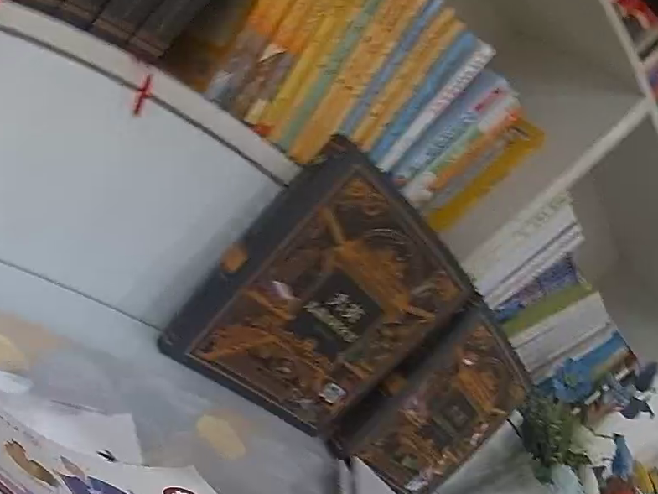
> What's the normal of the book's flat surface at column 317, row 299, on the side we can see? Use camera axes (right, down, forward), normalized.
(0.39, 0.41, -0.82)
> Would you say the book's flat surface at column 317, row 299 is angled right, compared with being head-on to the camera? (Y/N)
Y
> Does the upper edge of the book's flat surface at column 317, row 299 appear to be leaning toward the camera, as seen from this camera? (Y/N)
Y
